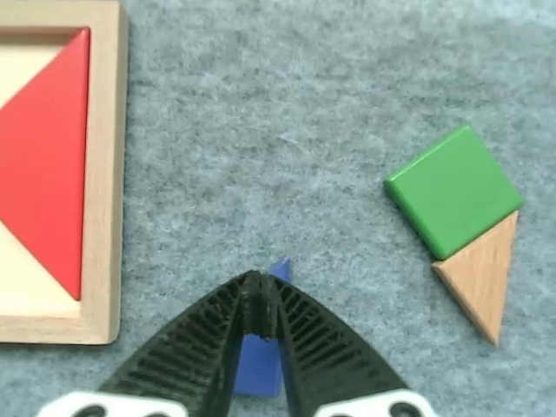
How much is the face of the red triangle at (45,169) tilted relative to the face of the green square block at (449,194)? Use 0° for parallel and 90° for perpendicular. 0 degrees
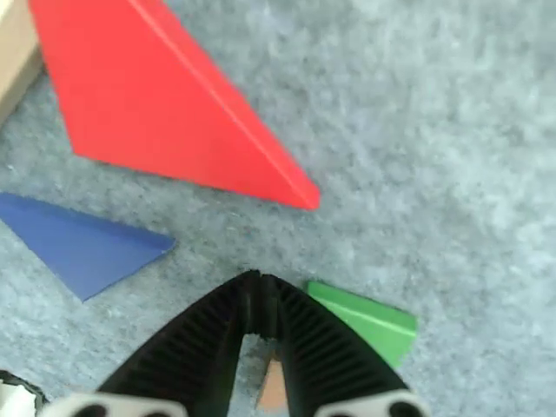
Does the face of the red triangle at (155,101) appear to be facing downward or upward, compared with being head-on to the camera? downward
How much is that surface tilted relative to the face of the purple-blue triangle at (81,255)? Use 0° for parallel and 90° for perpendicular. 13 degrees
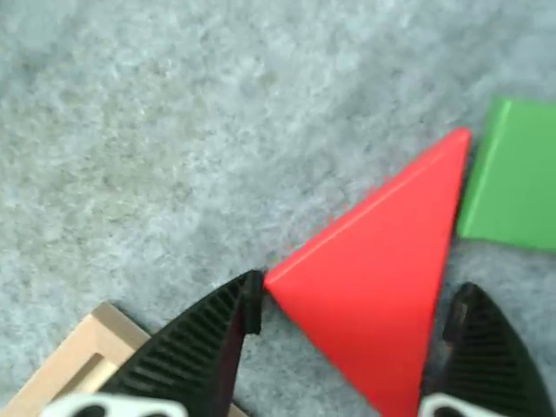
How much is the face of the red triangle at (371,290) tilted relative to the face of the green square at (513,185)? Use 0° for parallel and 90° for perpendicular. 4 degrees
